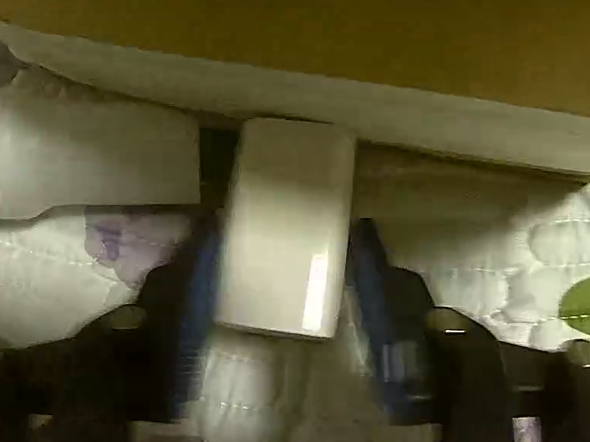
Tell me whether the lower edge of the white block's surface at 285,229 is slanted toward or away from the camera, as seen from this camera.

Toward

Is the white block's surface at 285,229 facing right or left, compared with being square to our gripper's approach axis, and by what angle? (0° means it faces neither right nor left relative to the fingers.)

Left by 7 deg

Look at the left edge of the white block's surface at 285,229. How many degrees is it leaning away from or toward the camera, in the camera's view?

Away by 5 deg

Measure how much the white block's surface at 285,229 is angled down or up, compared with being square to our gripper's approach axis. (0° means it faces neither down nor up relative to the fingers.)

Up by 42 deg

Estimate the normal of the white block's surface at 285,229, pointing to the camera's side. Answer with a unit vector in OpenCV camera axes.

(-0.06, -0.23, -0.97)

